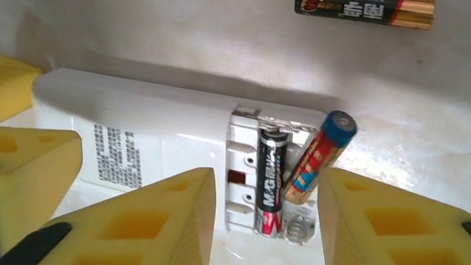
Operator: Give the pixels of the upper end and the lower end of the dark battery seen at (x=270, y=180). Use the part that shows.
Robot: (x=273, y=129) and (x=266, y=236)
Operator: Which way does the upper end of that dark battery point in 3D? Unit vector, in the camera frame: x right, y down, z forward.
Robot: x=0.02, y=-0.88, z=-0.47
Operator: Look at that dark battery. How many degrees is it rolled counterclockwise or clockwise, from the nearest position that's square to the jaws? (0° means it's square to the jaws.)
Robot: 3° clockwise
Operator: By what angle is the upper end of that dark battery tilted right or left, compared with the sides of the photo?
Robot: 4° right
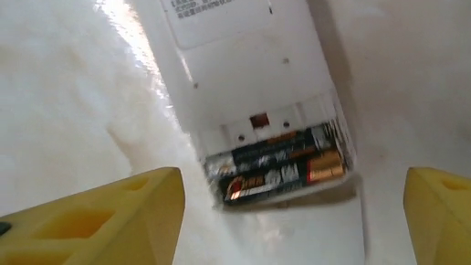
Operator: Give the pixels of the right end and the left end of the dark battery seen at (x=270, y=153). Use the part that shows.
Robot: (x=333, y=135) and (x=206, y=171)
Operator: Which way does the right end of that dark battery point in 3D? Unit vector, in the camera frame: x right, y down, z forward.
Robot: x=0.92, y=-0.25, z=-0.29
